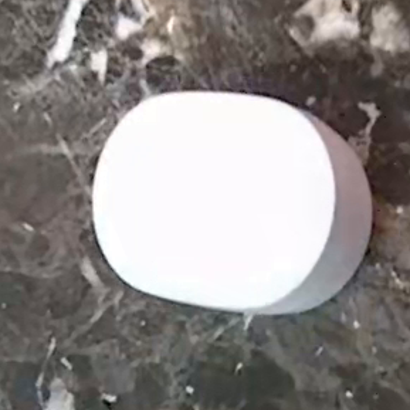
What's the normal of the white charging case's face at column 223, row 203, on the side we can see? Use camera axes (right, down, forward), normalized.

(-0.56, -0.13, -0.82)

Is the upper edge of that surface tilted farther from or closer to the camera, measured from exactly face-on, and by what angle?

9° farther

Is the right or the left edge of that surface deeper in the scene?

Left

